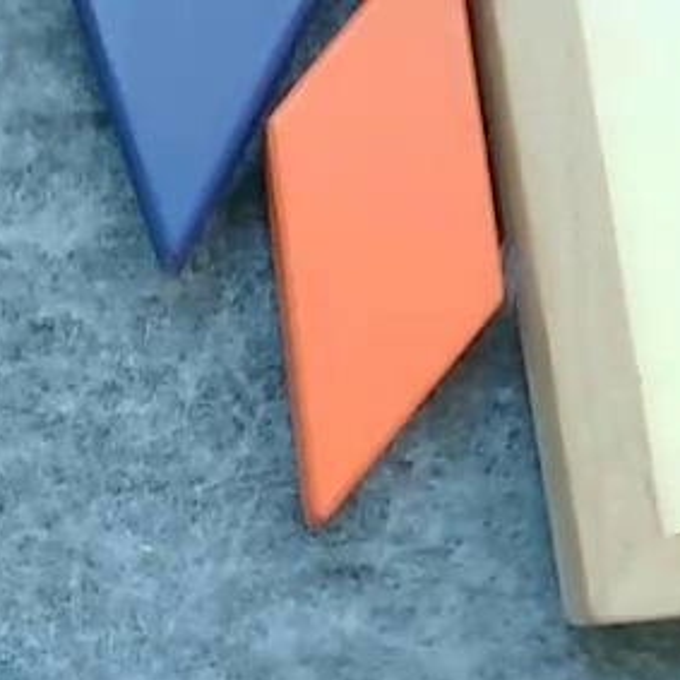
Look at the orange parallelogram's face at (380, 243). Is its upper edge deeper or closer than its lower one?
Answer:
Deeper.
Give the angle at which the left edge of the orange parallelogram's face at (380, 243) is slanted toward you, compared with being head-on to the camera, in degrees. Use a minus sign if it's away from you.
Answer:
14
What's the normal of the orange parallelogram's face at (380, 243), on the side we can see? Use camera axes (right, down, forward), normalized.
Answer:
[0.20, -0.27, -0.94]
